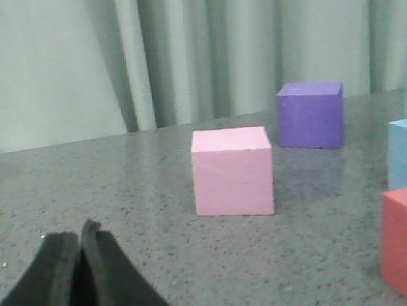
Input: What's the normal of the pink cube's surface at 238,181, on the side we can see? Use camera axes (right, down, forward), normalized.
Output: x=-0.03, y=0.35, z=-0.94
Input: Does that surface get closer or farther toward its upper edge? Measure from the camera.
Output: Closer
